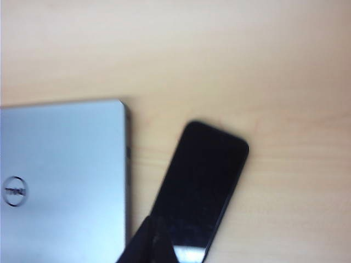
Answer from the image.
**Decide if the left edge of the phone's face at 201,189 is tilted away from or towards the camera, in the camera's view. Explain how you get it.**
Normal (right, down, forward): [-0.25, -0.06, -0.96]
Result: away from the camera

